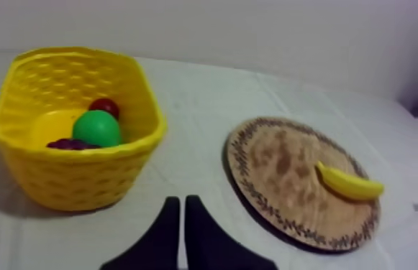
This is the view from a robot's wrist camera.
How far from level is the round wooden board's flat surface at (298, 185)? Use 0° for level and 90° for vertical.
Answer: 1°
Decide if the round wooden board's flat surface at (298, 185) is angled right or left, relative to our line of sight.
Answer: Right
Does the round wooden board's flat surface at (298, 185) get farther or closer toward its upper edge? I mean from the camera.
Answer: Farther
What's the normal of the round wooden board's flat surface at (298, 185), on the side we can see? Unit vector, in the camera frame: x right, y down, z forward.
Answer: [0.22, -0.78, -0.59]
